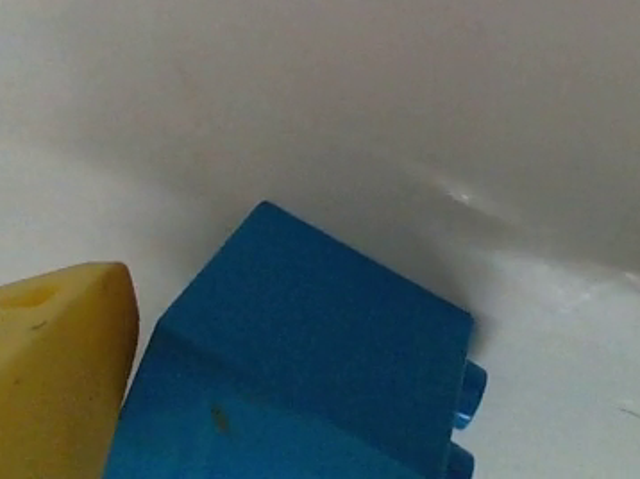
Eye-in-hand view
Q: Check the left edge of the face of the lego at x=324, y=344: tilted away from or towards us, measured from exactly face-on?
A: Towards us
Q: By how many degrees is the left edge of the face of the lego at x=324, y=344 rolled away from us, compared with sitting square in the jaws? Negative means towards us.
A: -24
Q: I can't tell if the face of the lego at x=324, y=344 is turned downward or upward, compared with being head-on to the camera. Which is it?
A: Upward
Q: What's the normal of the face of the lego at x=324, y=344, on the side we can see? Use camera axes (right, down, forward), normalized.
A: x=0.36, y=-0.77, z=-0.53
